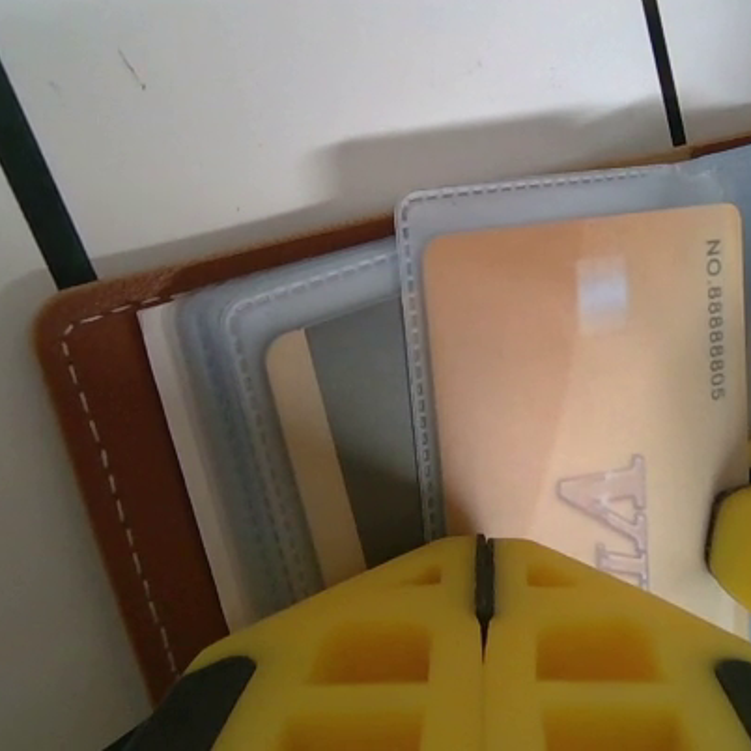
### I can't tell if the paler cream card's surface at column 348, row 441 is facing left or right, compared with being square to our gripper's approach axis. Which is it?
Right.

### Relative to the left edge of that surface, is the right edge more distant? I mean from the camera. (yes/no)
Yes.

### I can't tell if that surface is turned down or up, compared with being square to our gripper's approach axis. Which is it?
Up.

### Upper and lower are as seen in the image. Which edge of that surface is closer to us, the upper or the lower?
The upper edge.

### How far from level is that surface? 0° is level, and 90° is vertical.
2 deg.

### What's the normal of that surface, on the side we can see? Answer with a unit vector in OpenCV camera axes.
(0.46, 0.14, -0.88)

